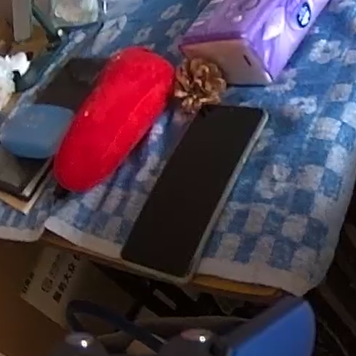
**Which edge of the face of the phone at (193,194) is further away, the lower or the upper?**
The upper edge

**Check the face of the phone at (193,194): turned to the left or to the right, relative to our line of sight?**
To the left

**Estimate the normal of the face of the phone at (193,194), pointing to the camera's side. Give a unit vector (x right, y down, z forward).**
x=-0.47, y=-0.59, z=-0.65

